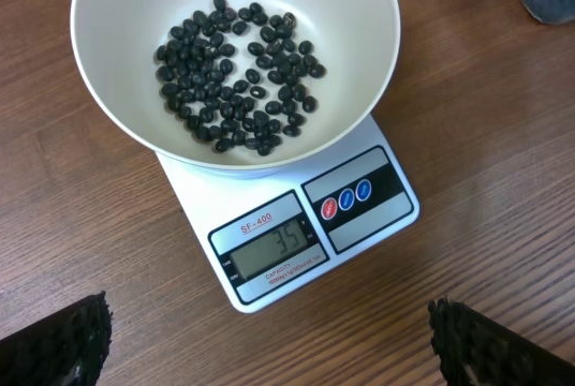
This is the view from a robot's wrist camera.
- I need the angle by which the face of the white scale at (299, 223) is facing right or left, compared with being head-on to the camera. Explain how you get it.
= Normal (right, down, forward): (0.13, -0.09, -0.99)
Result: 9 degrees right.
